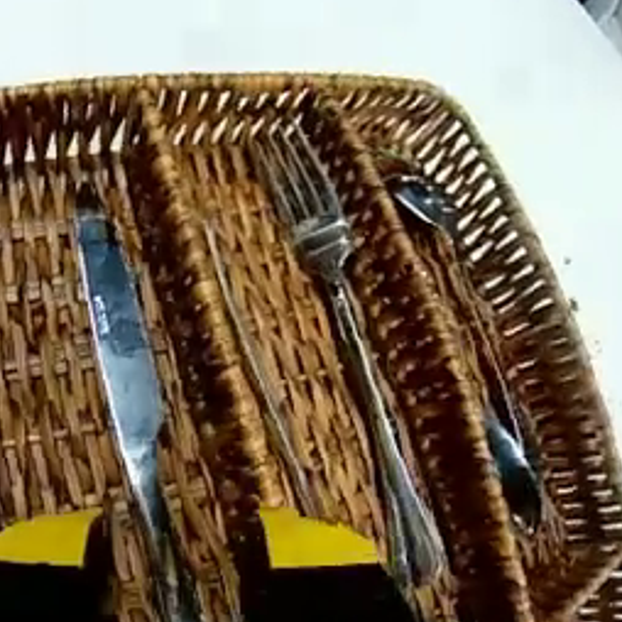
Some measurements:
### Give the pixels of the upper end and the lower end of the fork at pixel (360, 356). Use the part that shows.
(277, 132) and (420, 585)

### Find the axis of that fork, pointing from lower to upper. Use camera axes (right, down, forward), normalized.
(-0.31, -0.93, 0.20)

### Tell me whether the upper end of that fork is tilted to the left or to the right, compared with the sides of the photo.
Left.

